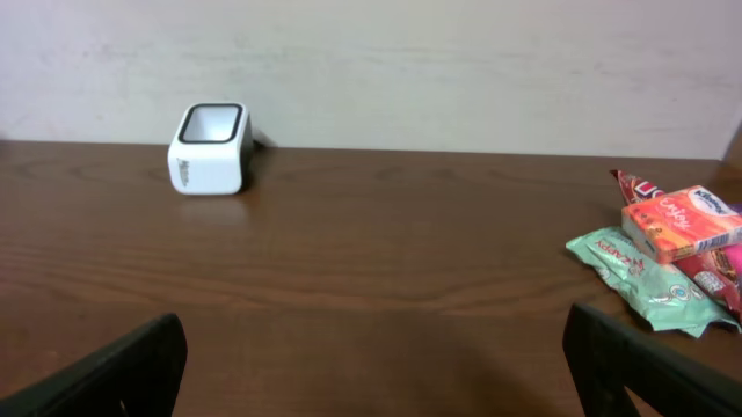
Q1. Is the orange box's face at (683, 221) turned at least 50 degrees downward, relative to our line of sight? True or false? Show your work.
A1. Normal (right, down, forward): (-0.37, -0.67, -0.64)
Result: false

